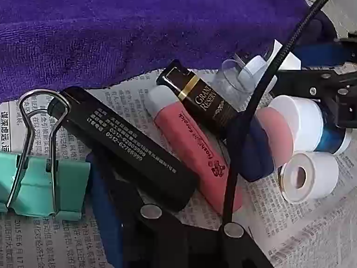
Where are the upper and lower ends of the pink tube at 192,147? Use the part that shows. 151,88 and 229,208
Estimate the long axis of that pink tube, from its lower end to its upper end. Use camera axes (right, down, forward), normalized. x=-0.56, y=-0.79, z=0.23
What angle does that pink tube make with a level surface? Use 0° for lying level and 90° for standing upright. 3 degrees
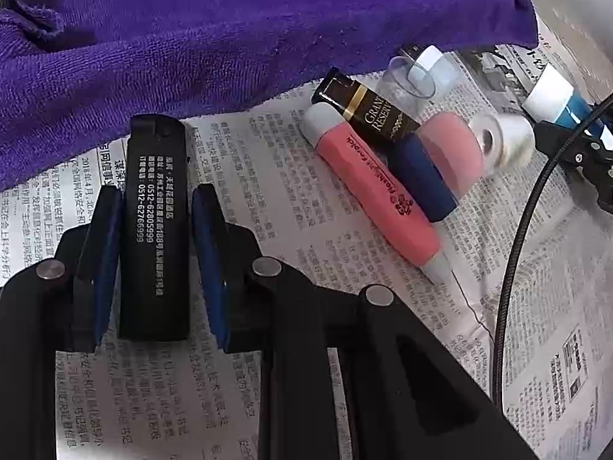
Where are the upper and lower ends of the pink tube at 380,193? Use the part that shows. 308,109 and 445,281
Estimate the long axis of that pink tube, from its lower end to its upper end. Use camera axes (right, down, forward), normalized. x=-0.60, y=-0.80, z=0.10
